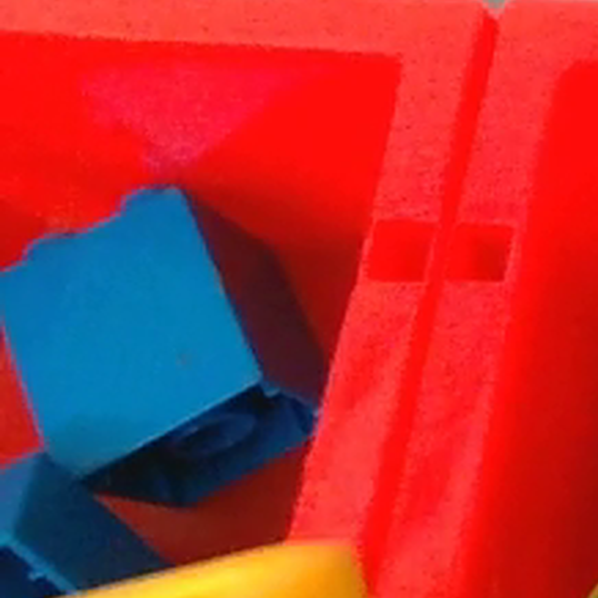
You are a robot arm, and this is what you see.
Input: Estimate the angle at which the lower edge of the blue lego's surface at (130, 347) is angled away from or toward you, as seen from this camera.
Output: 18° toward.
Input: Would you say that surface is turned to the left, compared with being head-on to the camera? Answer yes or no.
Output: Yes.
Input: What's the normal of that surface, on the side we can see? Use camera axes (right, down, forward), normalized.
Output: x=-0.42, y=-0.29, z=-0.86
